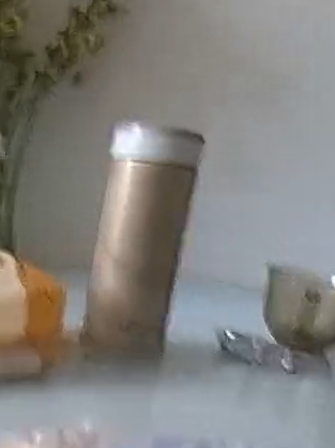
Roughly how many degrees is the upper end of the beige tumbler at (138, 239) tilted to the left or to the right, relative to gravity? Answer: 2° left
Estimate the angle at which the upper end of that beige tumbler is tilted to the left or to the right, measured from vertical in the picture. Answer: 8° right
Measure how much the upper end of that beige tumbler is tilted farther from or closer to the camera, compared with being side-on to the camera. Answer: 4° closer
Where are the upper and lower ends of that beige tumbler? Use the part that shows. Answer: (157, 124) and (123, 355)
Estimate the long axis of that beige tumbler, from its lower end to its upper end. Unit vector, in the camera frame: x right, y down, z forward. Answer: (0.13, -0.99, -0.04)
